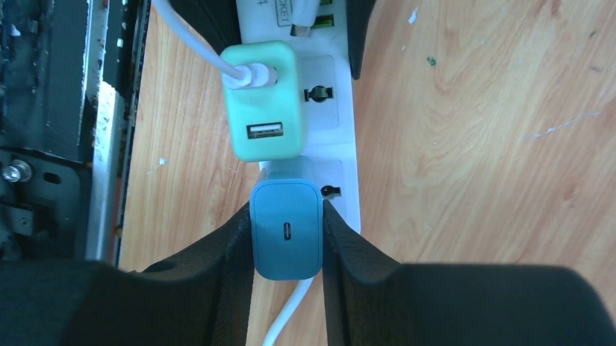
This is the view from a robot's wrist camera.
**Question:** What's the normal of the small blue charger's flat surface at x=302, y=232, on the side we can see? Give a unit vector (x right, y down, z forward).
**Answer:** [0.02, 0.22, -0.98]

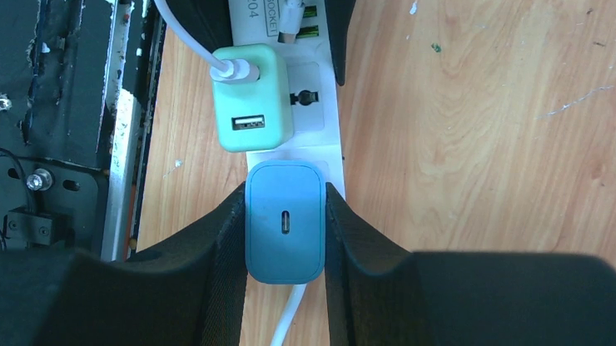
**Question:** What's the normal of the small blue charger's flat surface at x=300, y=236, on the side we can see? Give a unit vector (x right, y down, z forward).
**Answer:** [0.01, 0.16, -0.99]

